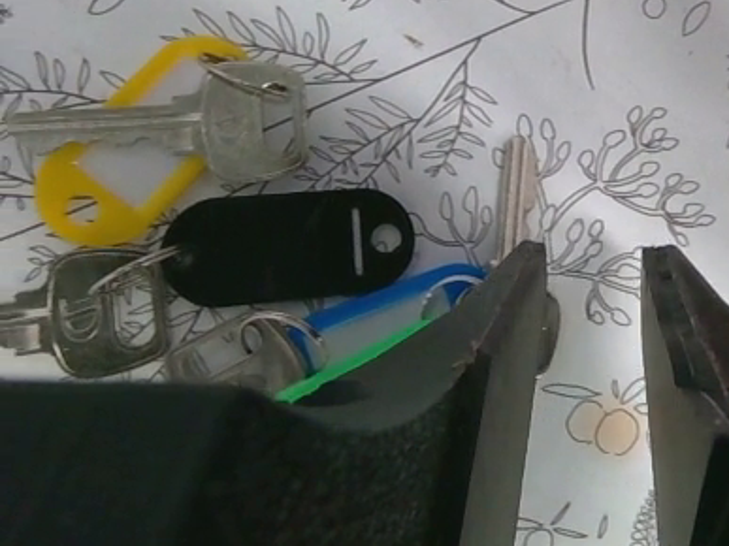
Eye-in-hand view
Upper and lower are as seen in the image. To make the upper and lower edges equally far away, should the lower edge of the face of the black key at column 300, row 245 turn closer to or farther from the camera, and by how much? 0°
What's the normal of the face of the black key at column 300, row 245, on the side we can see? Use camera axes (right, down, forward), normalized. x=0.04, y=0.04, z=-1.00
